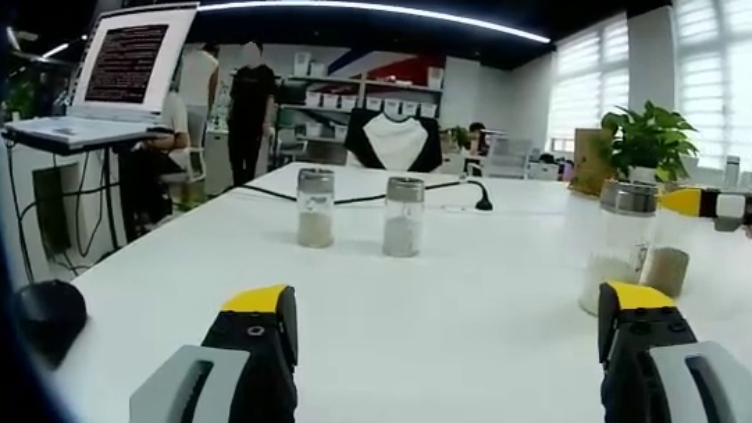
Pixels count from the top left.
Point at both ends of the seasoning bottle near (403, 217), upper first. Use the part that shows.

(405, 177) and (401, 257)

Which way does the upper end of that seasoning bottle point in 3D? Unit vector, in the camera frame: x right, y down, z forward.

[0.04, -0.98, -0.22]

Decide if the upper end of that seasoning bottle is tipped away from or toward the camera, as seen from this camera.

Toward

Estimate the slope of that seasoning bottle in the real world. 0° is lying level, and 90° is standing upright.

87°

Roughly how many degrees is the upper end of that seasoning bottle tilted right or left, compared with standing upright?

Left by 2°

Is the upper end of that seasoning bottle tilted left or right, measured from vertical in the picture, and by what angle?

Right by 3°

